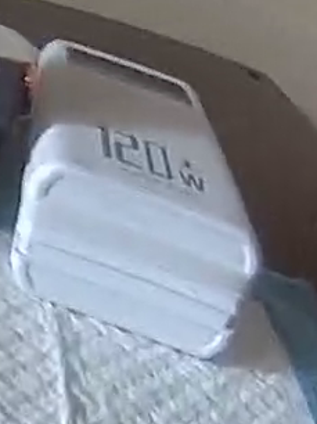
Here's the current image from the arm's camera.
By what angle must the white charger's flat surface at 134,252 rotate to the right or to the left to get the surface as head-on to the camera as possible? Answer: Turn it to the left by 3 deg
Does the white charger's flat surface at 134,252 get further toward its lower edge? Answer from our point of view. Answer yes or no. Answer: Yes
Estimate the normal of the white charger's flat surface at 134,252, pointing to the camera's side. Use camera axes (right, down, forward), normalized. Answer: (0.08, 0.34, -0.94)
